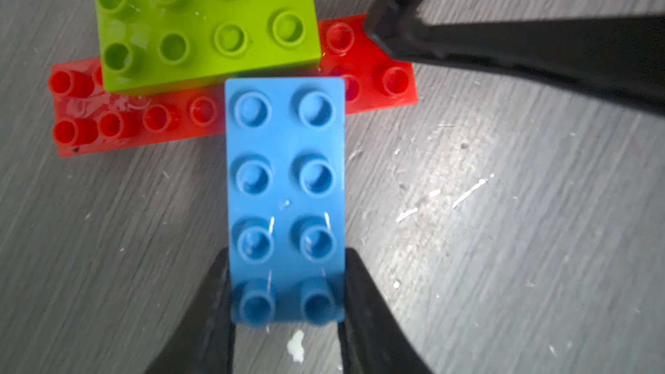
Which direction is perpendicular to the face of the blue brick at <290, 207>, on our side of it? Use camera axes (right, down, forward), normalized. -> (0.18, 0.26, -0.95)
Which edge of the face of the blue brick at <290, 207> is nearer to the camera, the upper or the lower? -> upper
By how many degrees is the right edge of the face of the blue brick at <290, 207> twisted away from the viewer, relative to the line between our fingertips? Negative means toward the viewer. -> 1
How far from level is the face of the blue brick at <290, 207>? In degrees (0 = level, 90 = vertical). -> 5 degrees
